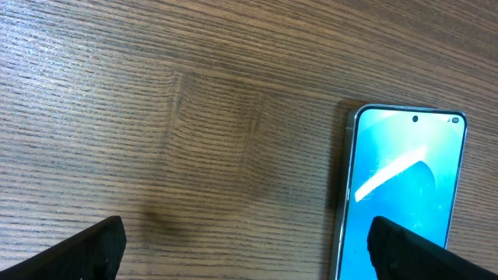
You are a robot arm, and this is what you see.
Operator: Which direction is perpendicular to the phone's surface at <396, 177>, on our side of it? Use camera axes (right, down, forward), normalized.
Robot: (0.20, 0.13, -0.97)
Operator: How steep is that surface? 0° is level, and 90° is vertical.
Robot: 2 degrees
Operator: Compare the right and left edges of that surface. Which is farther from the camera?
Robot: right
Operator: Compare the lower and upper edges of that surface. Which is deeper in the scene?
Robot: lower
